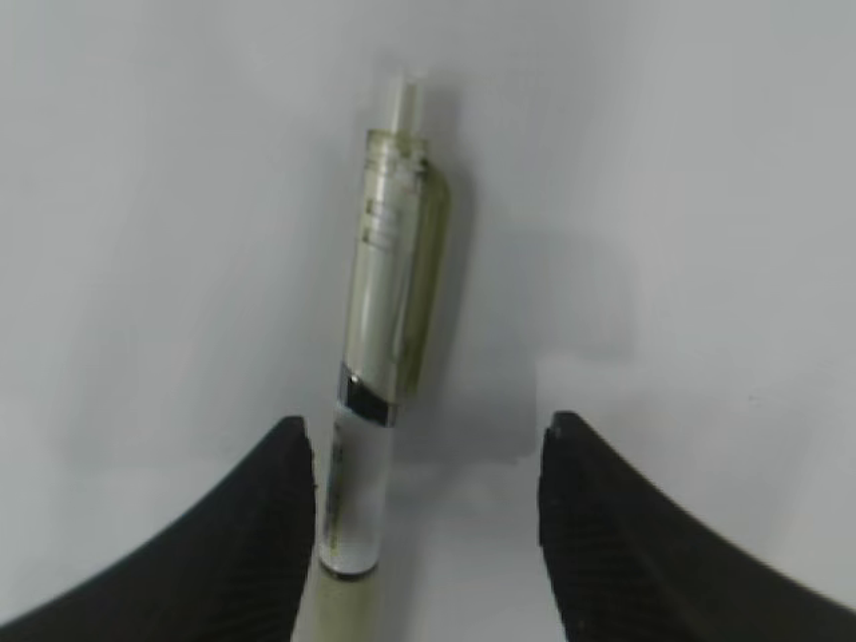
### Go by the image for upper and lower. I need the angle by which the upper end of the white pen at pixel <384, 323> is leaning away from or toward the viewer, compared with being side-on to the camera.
19° toward the viewer

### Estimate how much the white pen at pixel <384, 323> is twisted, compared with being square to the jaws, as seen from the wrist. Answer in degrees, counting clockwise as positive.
9

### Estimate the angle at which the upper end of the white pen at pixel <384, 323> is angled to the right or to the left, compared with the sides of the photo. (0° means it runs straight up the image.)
9° to the right

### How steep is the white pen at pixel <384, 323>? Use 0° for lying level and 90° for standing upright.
0°

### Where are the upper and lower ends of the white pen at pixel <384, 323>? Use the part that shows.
<421, 80> and <344, 578>

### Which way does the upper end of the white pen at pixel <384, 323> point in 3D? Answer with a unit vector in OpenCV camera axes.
[0.16, -0.95, -0.27]

